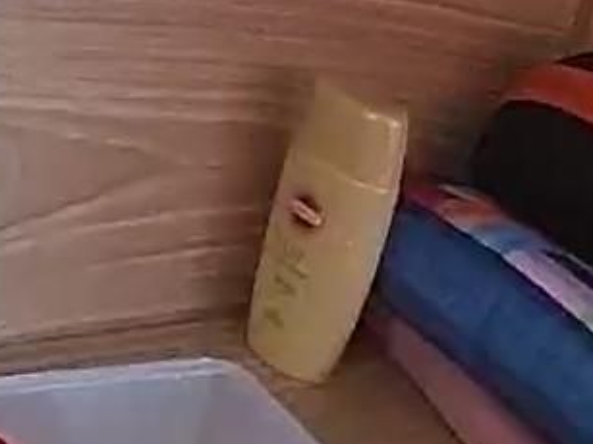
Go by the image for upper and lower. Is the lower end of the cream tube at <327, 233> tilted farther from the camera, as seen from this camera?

Yes.

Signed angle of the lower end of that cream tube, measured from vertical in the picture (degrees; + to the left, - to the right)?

15

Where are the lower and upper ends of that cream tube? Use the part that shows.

<286, 379> and <365, 88>

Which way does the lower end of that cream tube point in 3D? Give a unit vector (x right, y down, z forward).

(-0.25, 0.92, 0.32)

